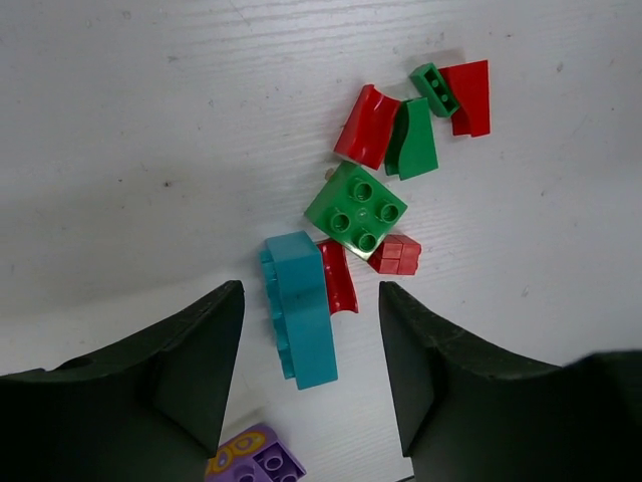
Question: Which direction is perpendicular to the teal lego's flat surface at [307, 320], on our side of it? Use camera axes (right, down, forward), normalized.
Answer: (0.22, 0.29, -0.93)

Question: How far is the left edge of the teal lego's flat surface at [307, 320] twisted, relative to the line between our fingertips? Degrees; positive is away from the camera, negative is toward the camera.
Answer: -13

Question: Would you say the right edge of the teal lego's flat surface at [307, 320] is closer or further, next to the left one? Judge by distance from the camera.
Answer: Further.

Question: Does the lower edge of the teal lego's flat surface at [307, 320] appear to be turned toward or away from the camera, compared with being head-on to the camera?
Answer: Away.

